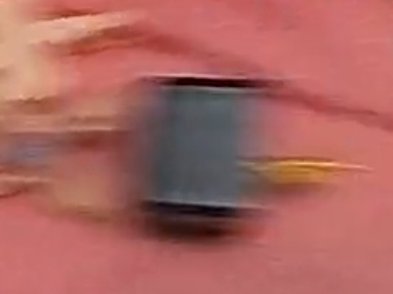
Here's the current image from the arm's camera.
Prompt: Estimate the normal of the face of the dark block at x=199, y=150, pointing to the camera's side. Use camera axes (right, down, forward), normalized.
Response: (0.00, -0.18, -0.98)

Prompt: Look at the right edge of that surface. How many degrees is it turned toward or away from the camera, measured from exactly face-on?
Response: 0°

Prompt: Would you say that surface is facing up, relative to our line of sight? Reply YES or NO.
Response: YES

